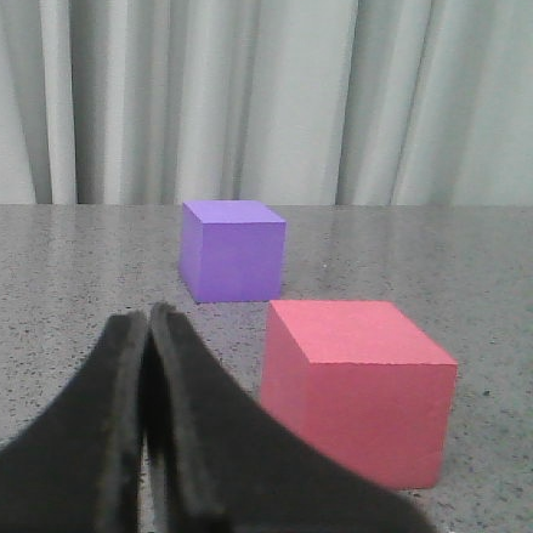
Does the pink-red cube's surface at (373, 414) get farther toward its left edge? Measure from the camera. no
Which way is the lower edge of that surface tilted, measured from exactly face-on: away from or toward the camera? away
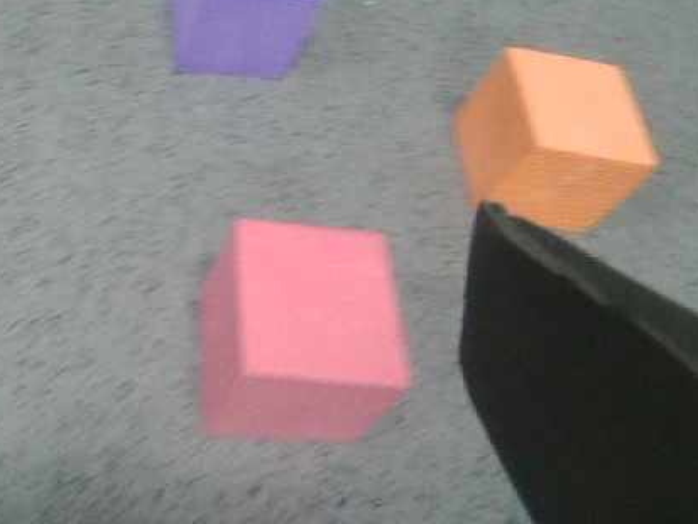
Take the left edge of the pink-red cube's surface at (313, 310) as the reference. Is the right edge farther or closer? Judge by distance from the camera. farther
